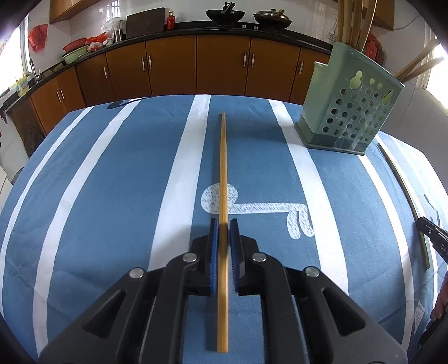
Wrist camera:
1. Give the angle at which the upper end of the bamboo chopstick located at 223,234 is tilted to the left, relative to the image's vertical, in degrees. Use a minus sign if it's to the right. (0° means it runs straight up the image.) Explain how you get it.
Ends: upper 223,112; lower 223,352
Result: 0
